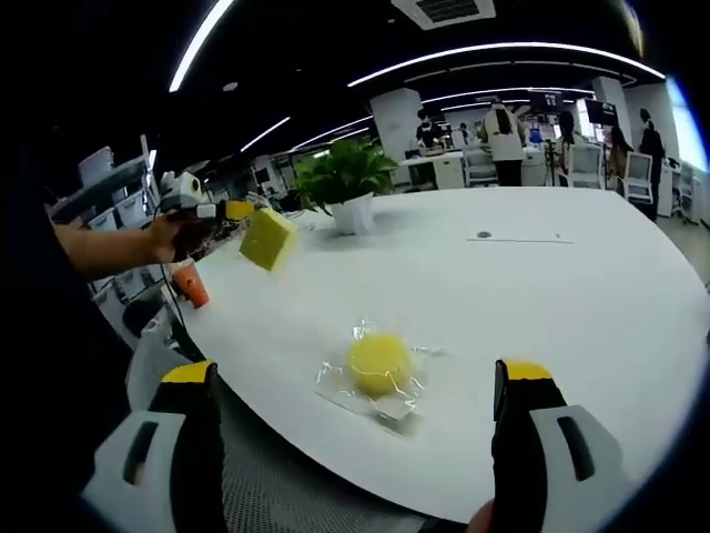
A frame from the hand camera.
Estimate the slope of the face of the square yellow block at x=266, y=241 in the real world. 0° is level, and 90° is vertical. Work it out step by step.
Normal (right, down, forward): [-0.13, 0.21, -0.97]
Up: [-0.28, -0.87, -0.41]
Result: 75°
